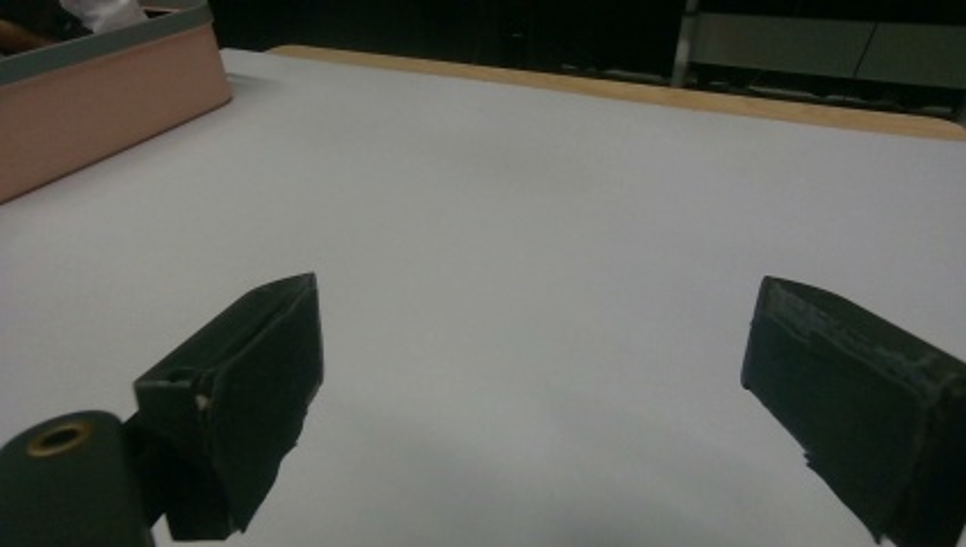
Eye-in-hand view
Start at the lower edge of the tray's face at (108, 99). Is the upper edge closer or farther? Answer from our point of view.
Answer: closer
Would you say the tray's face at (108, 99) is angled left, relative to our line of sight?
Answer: no
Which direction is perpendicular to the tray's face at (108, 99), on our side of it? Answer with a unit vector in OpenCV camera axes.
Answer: x=0.88, y=0.34, z=-0.34
